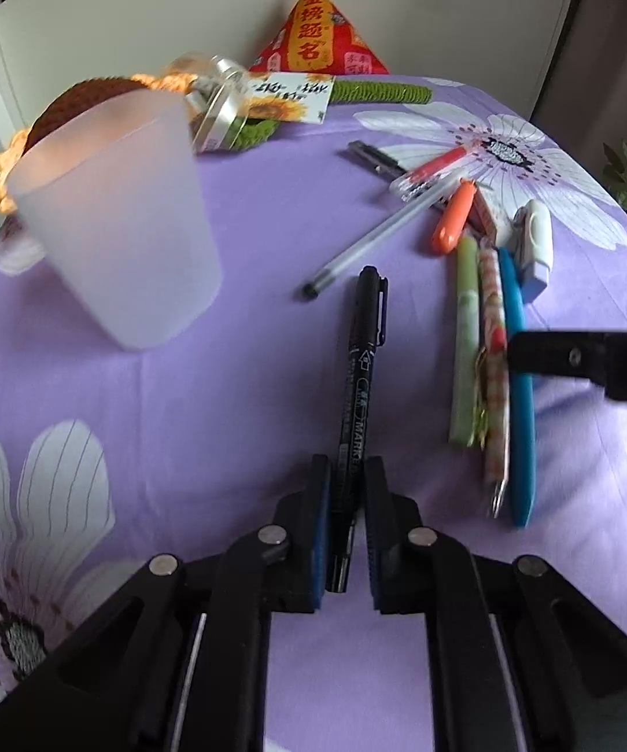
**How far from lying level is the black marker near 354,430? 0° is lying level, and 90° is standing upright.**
2°

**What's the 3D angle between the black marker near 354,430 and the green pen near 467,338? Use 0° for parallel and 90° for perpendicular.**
5°

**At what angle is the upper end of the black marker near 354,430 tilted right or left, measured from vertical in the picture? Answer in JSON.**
{"direction": "right", "degrees": 7}

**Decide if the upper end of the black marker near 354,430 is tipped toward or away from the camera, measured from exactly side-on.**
away

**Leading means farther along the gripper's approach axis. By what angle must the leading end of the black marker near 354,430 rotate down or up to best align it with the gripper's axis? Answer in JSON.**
{"turn": "down", "degrees": 51}

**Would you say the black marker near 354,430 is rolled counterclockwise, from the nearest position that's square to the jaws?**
no

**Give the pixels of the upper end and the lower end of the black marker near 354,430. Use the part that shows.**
374,266 and 332,592

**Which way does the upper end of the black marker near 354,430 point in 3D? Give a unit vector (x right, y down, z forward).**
x=0.17, y=-0.91, z=0.39

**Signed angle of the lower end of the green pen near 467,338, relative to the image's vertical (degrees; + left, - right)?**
2

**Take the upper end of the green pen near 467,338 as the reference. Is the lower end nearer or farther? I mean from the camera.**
nearer

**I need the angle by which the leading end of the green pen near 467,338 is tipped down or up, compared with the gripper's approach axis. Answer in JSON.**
{"direction": "up", "degrees": 49}

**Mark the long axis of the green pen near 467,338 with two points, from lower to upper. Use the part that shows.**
461,446 and 467,231

